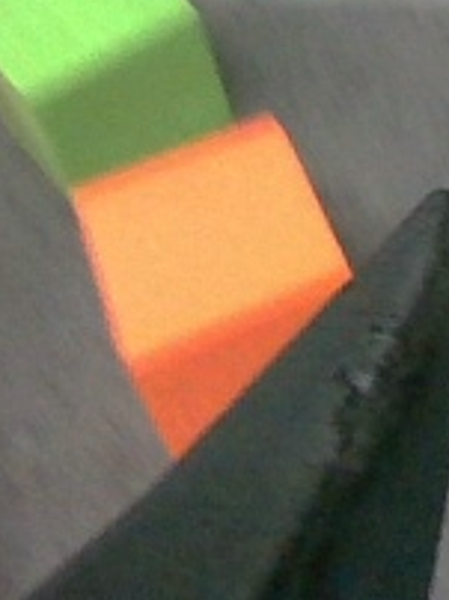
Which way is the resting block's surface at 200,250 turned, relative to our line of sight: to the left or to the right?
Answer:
Left
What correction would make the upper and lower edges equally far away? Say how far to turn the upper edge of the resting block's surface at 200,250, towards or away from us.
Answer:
Turn it towards us by 39 degrees
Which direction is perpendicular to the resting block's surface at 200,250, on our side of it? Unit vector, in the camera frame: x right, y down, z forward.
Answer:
(-0.19, -0.58, -0.79)
